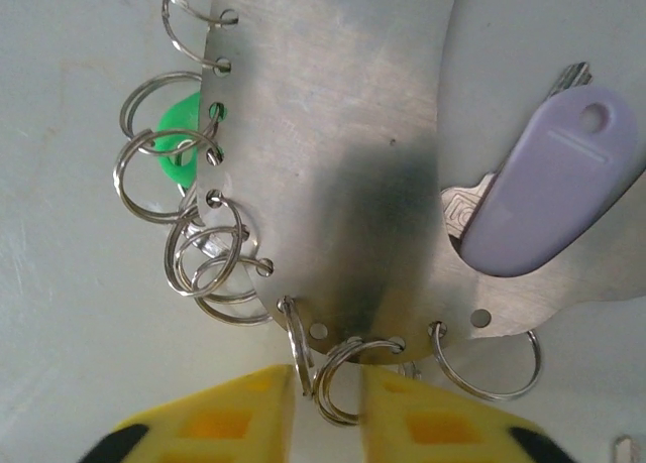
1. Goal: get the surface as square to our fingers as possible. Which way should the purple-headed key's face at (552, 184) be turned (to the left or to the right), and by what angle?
Turn it to the right by 11 deg
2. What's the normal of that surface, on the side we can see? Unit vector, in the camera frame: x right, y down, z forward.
(-0.18, 0.09, -0.98)
